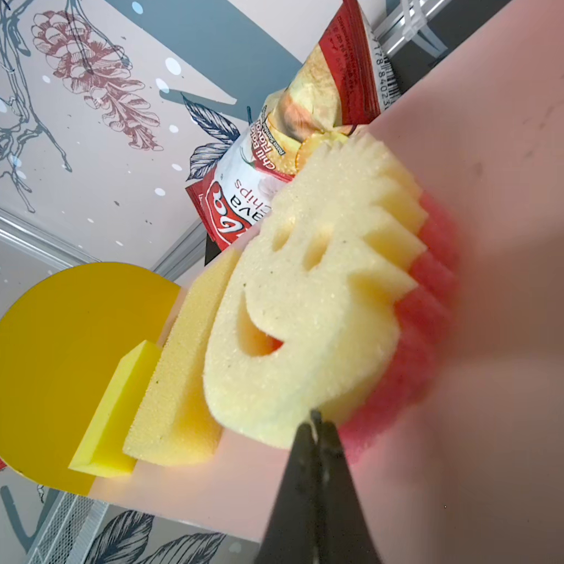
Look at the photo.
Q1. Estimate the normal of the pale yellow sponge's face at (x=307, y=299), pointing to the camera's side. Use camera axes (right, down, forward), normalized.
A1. x=-0.77, y=-0.46, z=-0.44

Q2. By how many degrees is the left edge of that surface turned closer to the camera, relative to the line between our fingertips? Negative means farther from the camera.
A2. -47

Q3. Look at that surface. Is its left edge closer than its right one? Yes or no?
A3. No

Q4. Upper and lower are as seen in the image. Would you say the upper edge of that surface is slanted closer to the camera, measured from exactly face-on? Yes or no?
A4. No

